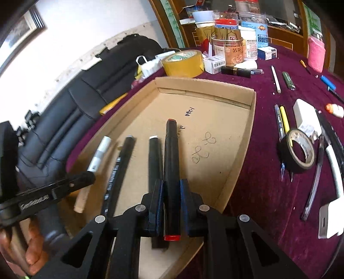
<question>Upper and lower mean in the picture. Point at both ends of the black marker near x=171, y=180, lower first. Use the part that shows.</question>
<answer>x=172, y=240 and x=170, y=118</answer>
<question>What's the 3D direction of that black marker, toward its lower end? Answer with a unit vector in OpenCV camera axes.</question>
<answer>x=0.01, y=0.69, z=-0.73</answer>
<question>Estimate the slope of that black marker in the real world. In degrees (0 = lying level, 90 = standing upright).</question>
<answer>9°</answer>
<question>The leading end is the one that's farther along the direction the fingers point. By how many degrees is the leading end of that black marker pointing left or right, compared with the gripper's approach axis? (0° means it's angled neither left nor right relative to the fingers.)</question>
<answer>0°</answer>
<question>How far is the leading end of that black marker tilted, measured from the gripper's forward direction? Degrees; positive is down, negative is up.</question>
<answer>-32</answer>
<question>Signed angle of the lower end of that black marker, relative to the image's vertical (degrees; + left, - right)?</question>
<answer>-1</answer>
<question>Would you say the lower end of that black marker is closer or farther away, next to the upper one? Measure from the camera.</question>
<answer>Closer</answer>
